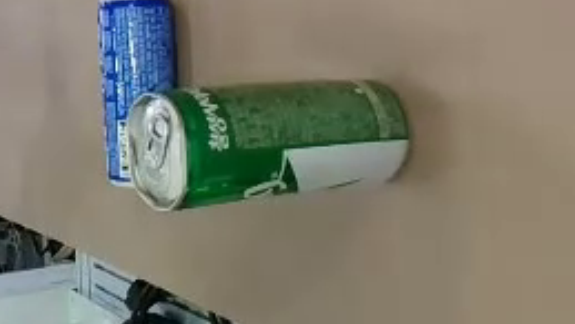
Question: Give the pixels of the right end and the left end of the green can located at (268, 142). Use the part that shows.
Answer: (408, 129) and (130, 158)

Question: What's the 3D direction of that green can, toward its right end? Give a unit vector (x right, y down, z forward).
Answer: x=0.82, y=-0.11, z=0.56

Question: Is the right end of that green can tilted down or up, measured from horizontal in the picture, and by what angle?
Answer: up by 6 degrees

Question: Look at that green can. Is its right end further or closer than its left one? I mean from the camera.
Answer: further

